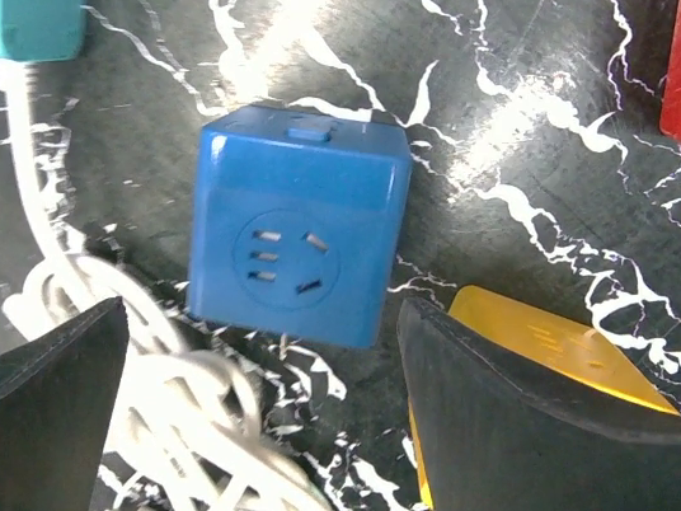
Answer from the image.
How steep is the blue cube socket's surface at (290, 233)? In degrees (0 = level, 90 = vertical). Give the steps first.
Normal (right, down, forward): [-0.04, 0.34, -0.94]
Up: [-0.06, 0.36, -0.93]
Result: 1 degree
